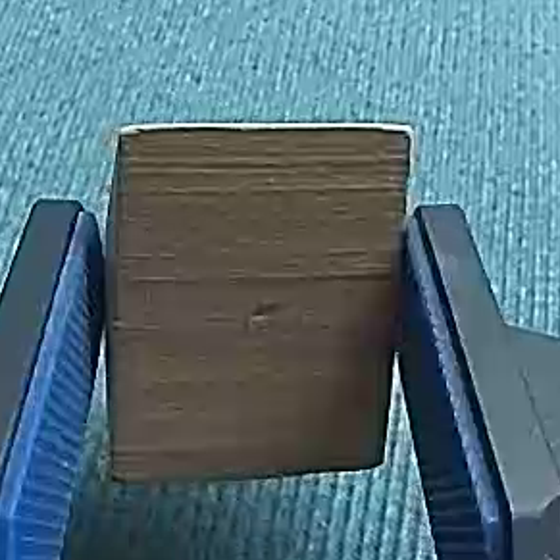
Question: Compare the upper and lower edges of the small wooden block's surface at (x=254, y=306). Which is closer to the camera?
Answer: the upper edge

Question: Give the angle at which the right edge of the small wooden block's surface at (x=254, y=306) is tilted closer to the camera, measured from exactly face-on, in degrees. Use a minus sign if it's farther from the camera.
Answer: -7

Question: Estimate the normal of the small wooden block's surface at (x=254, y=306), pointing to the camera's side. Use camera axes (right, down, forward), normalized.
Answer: [0.13, 0.33, -0.93]

